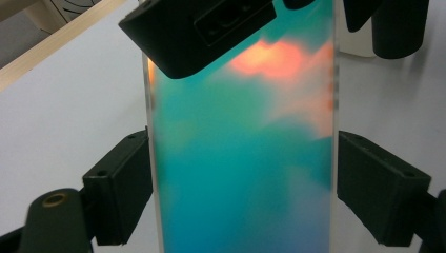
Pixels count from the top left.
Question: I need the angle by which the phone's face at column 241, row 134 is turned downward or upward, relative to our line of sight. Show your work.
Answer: Normal (right, down, forward): x=0.02, y=0.14, z=-0.99
Result: Downward by 10°

